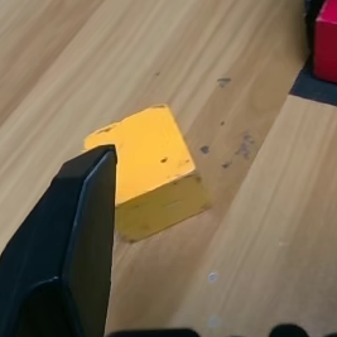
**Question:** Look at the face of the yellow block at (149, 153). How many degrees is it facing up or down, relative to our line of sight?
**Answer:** 31 degrees up

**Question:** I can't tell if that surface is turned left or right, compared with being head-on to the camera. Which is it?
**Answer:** Left

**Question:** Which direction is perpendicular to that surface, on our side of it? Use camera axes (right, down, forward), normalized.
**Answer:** (-0.19, -0.48, -0.86)

